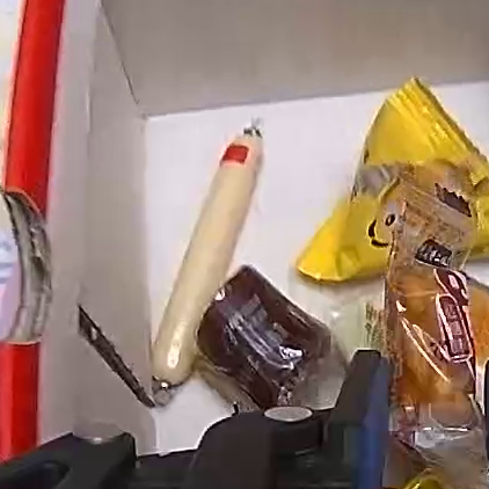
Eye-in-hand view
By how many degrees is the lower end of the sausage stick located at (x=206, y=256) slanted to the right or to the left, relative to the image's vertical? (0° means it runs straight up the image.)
left by 21 degrees

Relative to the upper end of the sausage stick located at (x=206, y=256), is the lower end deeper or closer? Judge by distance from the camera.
closer

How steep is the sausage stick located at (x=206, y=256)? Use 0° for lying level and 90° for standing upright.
3 degrees

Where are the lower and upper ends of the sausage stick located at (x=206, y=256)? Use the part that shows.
(x=159, y=382) and (x=257, y=130)

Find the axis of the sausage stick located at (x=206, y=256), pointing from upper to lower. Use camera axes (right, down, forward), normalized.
x=-0.34, y=0.88, z=-0.33

